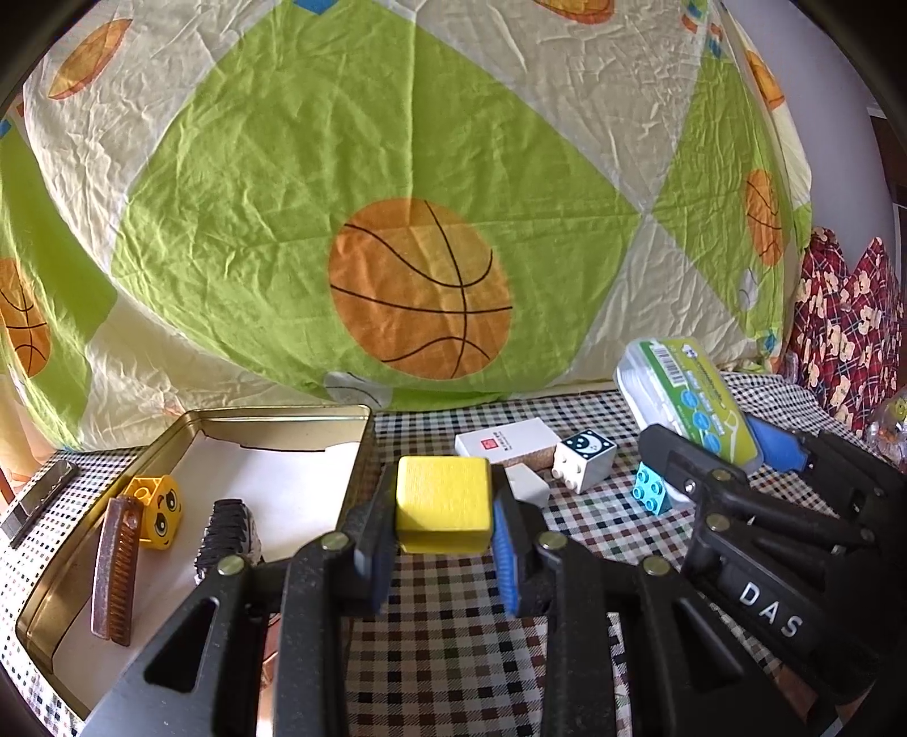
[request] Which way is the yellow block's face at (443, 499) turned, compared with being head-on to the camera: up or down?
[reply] up
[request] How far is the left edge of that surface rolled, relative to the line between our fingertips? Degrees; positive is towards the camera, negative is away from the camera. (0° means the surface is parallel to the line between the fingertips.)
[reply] -2
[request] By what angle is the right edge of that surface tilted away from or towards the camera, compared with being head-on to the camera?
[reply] towards by 1 deg
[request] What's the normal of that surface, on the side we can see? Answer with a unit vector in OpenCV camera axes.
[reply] x=0.00, y=-0.64, z=-0.77
